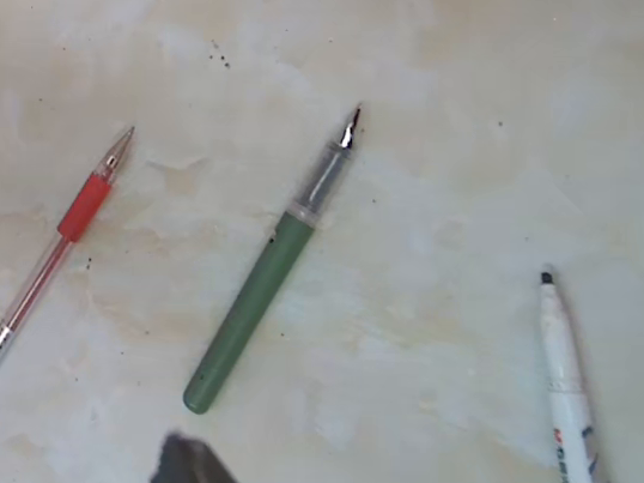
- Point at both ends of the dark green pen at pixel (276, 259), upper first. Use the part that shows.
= (362, 107) and (190, 411)
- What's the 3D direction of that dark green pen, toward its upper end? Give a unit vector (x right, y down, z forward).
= [0.52, -0.86, -0.02]
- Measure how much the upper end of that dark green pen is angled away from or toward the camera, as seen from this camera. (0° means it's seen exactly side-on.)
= Toward by 3 degrees
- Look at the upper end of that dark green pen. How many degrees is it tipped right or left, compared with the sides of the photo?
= Right by 30 degrees
